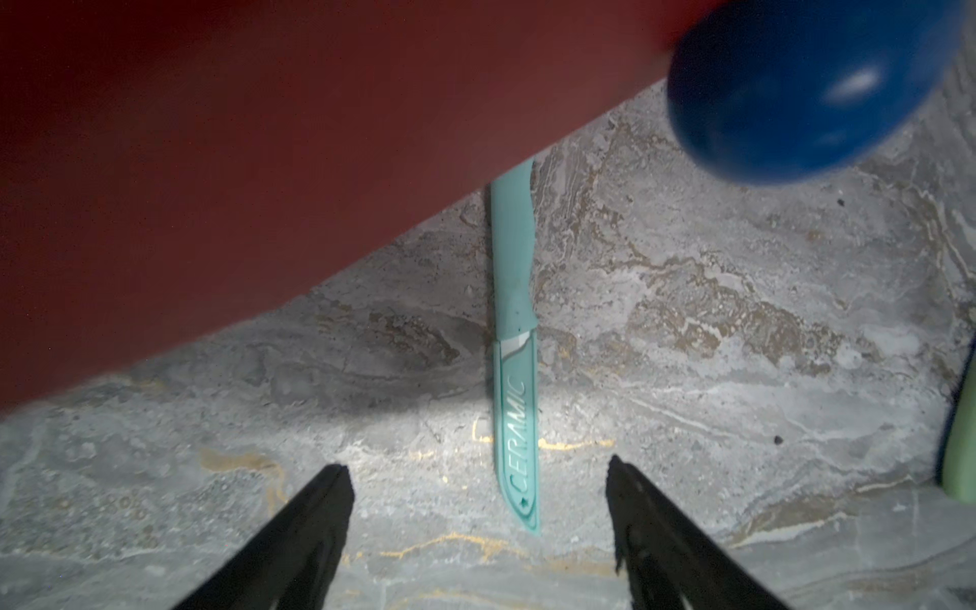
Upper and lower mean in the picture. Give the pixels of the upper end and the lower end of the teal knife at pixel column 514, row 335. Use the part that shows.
column 510, row 160 and column 517, row 532
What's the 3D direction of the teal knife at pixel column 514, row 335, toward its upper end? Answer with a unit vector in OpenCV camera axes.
[-0.02, -1.00, -0.06]
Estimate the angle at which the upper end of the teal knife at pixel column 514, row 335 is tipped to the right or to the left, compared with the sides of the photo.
1 deg to the left.
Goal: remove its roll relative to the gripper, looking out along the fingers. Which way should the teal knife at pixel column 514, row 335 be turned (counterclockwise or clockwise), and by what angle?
Turn it 1 deg clockwise.
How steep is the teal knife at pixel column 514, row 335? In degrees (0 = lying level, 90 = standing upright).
1 deg.
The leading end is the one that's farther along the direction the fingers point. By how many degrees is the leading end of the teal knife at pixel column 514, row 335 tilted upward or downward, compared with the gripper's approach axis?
64 deg upward.
